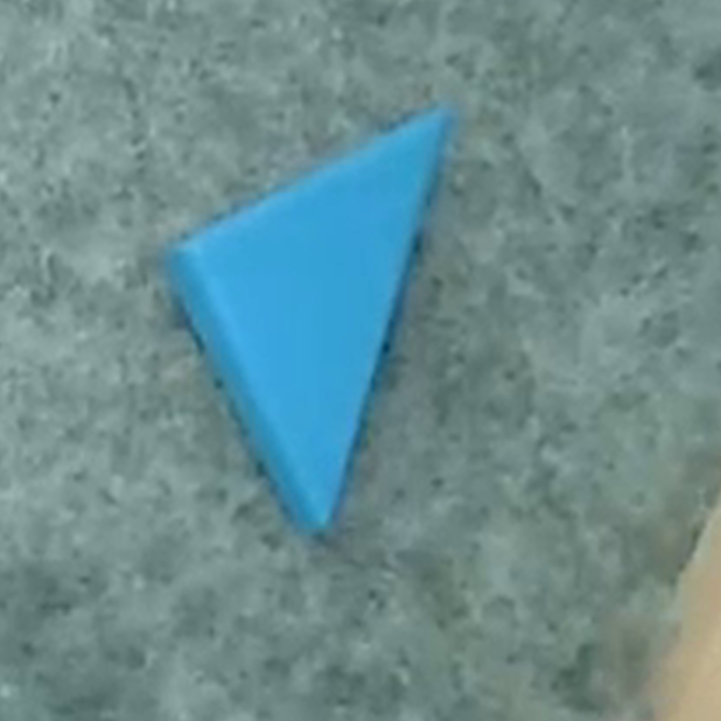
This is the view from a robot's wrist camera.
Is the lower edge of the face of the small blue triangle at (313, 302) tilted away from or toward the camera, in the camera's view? Toward
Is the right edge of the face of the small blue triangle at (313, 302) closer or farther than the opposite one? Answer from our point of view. Farther
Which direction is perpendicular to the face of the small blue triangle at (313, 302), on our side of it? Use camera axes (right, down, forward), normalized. (0.37, -0.14, -0.92)
